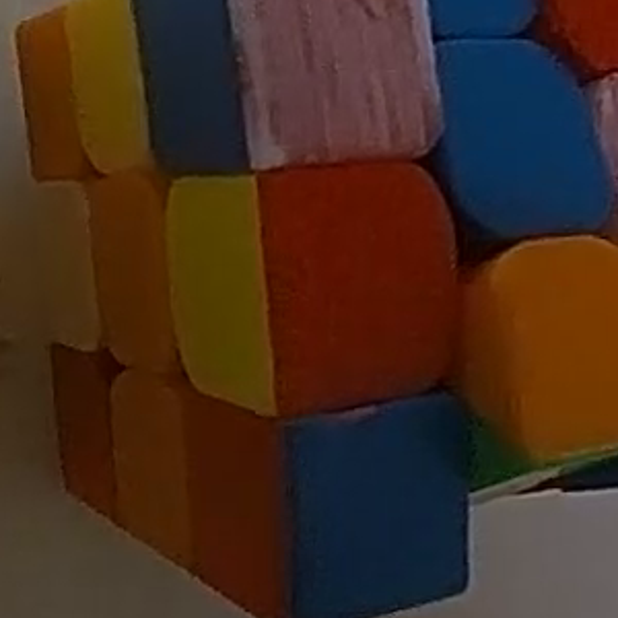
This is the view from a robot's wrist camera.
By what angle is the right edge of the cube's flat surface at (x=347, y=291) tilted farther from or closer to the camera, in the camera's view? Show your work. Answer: Normal (right, down, forward): x=0.43, y=0.08, z=-0.90
Result: farther from the camera by 27 degrees
